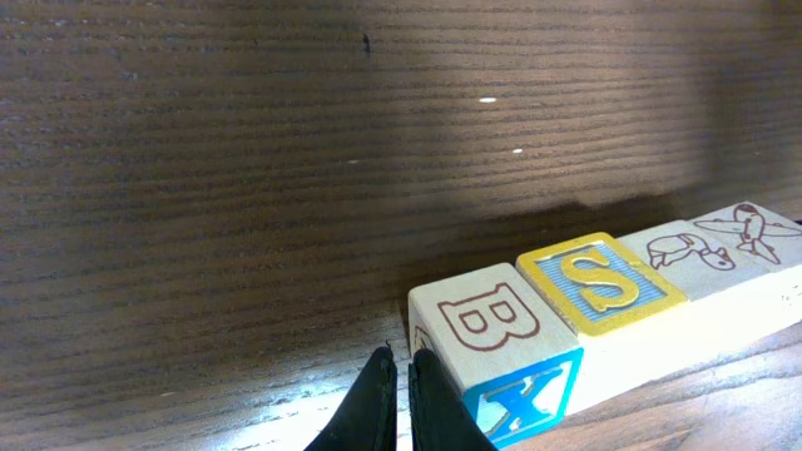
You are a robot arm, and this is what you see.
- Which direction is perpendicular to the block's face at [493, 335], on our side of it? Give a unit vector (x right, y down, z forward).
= x=-0.01, y=-0.79, z=-0.61
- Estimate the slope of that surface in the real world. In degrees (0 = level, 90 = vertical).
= 58°
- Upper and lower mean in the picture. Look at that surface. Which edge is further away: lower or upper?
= Upper
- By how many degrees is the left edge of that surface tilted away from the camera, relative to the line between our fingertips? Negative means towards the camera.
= 1
